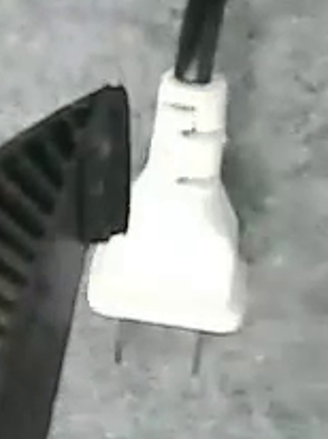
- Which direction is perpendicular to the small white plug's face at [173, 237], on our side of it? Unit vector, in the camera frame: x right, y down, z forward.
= x=-0.09, y=0.52, z=-0.85
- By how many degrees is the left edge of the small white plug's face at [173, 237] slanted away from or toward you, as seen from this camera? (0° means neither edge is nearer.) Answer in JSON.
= {"direction": "away", "degrees": 5}
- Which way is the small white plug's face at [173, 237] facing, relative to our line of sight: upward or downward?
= Down.
